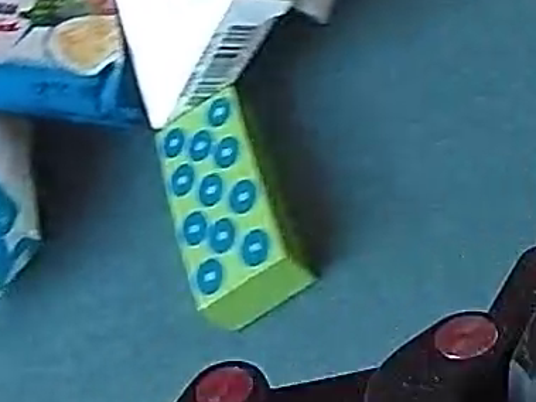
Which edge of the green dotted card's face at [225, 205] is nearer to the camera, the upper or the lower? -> Lower.
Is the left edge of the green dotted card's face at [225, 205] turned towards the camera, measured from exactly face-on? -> Nope.
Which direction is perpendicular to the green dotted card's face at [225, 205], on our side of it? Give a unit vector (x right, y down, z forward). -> x=-0.51, y=-0.46, z=-0.72
